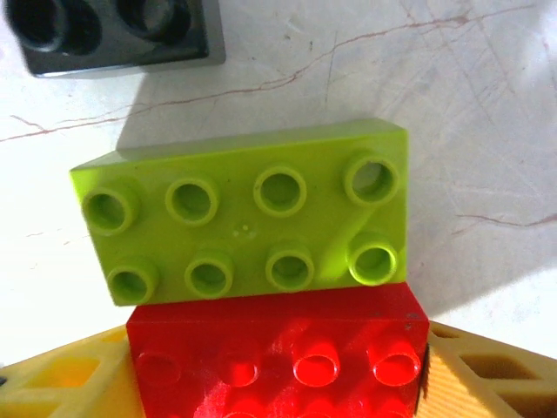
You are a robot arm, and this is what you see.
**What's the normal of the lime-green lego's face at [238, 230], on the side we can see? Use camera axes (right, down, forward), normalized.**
[-0.02, 0.32, -0.95]

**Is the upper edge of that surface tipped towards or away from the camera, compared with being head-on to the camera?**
towards

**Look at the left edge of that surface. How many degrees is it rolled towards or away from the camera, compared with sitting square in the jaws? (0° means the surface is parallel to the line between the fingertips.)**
away by 1°

